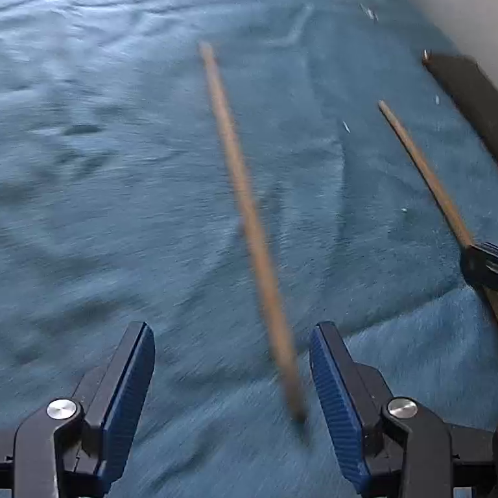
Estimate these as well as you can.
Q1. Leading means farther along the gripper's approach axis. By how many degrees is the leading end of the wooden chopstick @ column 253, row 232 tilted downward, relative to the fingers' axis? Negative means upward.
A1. -45

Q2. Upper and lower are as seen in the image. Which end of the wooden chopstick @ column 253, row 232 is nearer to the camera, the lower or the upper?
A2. Lower

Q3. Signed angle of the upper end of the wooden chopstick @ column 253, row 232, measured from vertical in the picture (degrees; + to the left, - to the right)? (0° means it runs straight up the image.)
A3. 14

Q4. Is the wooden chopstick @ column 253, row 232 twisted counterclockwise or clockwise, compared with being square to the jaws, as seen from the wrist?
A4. CCW

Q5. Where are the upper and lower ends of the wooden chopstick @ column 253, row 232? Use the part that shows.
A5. column 203, row 42 and column 300, row 422

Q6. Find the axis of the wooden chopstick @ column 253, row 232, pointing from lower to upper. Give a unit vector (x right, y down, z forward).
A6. x=-0.21, y=-0.88, z=0.43

